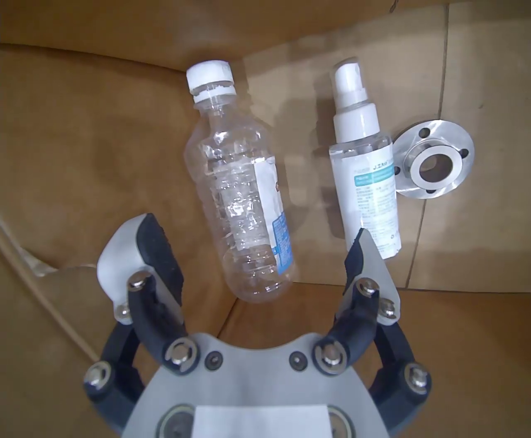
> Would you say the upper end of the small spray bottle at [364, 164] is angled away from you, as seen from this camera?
no
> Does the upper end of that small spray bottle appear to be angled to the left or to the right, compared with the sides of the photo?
left
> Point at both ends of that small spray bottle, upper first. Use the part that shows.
[338, 63] and [386, 258]
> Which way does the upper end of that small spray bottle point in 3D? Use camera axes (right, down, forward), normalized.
(-0.35, -0.91, -0.24)
